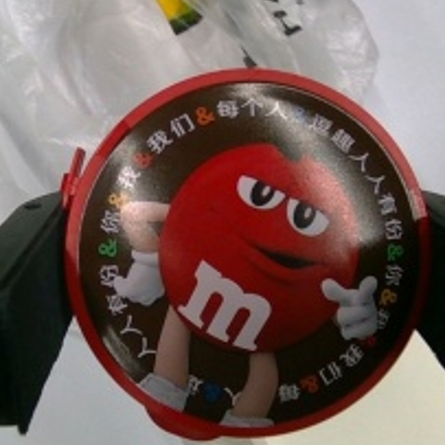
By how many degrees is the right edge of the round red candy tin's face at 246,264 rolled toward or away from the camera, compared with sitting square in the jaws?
0 degrees

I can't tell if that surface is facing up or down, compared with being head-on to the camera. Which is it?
down

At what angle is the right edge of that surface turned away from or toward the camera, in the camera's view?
6 degrees away from the camera

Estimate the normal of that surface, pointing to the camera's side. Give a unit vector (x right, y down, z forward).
(0.06, 0.12, -0.99)

